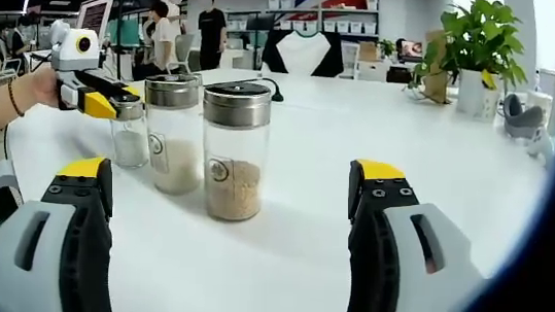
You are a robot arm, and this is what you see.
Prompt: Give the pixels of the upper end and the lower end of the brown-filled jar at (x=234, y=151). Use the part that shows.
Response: (x=237, y=80) and (x=230, y=221)

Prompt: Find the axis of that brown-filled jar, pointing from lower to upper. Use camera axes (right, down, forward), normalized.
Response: [0.10, -0.87, -0.49]

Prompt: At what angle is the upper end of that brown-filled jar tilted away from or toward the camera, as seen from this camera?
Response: 32 degrees toward the camera

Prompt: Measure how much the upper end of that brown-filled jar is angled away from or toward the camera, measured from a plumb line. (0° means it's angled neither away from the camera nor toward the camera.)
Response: 1 degree toward the camera

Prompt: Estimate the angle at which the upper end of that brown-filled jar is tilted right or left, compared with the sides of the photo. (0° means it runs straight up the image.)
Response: 3 degrees right

